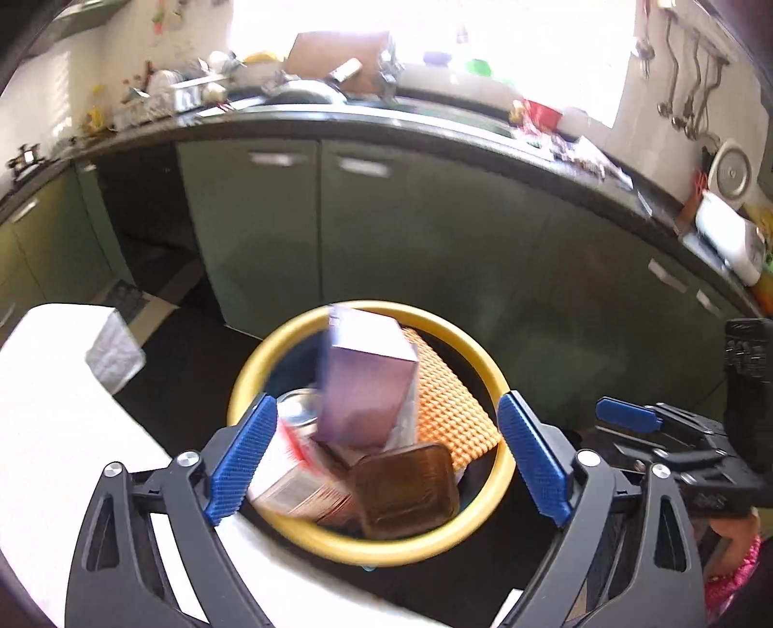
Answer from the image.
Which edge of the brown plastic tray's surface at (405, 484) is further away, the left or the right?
The right edge

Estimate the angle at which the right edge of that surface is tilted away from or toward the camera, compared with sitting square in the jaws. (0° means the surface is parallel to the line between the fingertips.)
Away from the camera by 8°

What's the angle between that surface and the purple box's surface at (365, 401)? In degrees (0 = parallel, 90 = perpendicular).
20°

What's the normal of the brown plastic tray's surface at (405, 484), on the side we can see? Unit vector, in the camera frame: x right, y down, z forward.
x=0.17, y=0.00, z=-0.99

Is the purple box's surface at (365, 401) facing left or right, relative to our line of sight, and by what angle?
Right by 10°

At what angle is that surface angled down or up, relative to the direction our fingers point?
Down by 6°

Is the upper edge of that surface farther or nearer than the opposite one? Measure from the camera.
Nearer

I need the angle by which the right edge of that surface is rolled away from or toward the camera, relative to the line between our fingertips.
Away from the camera by 11°

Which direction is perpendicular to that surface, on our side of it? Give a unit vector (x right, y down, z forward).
x=0.21, y=0.34, z=-0.92

